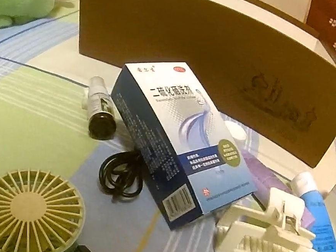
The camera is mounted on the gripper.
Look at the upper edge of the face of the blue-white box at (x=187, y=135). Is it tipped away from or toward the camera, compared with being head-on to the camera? away from the camera
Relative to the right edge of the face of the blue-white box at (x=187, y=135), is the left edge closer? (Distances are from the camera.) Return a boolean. true
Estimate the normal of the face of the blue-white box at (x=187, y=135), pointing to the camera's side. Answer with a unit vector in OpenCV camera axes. x=0.46, y=-0.56, z=-0.69
